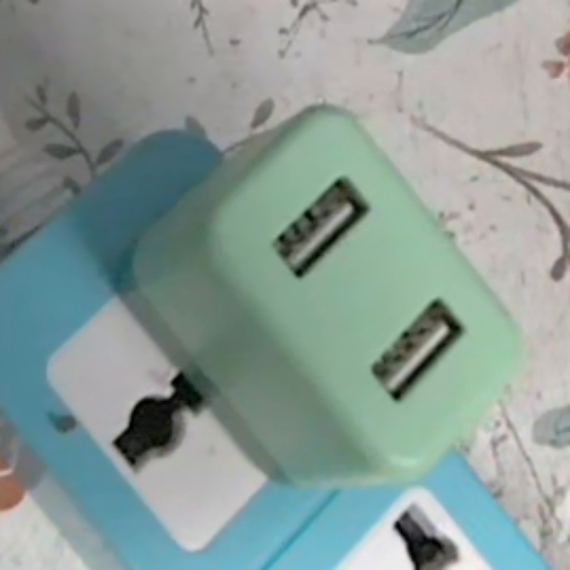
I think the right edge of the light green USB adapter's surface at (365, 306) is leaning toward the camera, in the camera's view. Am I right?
nope
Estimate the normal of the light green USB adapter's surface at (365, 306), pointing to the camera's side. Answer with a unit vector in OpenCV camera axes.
(0.31, -0.12, -0.94)
